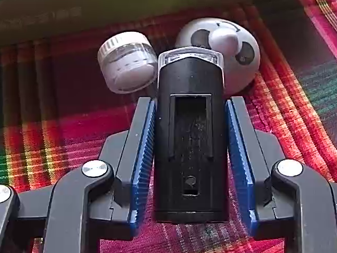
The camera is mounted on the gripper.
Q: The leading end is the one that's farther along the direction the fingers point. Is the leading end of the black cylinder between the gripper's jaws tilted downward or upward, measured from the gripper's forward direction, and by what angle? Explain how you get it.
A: Ends: upper x=187, y=45; lower x=194, y=224
Axis, lower to upper (right, down, forward): [0.00, -0.95, 0.30]
Fingers: [0.04, -0.55, 0.83]
Result: upward by 39 deg
